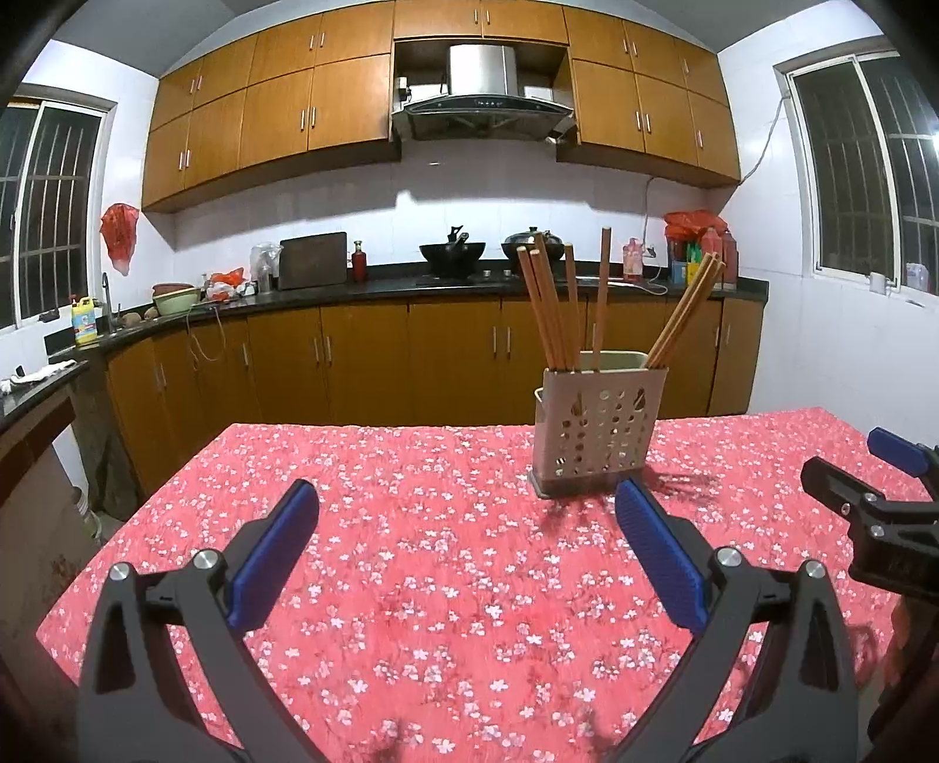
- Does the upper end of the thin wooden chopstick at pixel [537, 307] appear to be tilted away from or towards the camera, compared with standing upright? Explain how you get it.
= Ends: upper [520, 245]; lower [552, 368]
Axis, lower to upper (right, down, forward): (-0.31, -0.67, -0.67)
Up: (-0.01, -0.94, -0.33)
Result: towards the camera
